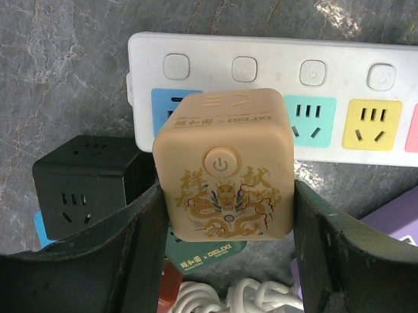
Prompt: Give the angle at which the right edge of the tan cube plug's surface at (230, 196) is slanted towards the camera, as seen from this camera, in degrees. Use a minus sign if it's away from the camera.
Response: 6

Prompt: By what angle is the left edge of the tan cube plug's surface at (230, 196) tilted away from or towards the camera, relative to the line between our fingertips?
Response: Away from the camera by 4°.

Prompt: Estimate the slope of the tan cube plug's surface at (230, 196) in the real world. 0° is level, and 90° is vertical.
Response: 3°.

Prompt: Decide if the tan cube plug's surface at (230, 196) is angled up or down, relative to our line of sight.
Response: Down.

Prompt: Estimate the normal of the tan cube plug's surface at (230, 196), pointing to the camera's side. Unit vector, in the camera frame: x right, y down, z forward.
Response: [-0.15, 0.44, -0.88]

